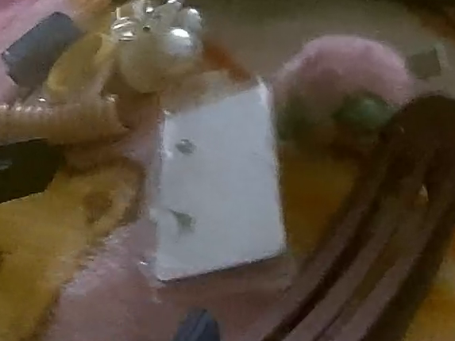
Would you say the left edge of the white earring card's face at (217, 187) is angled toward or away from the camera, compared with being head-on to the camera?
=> away
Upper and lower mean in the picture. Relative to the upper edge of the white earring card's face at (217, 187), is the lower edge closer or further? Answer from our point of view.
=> closer
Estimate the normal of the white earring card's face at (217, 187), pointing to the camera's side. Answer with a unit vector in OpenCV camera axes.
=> (-0.42, -0.53, -0.73)
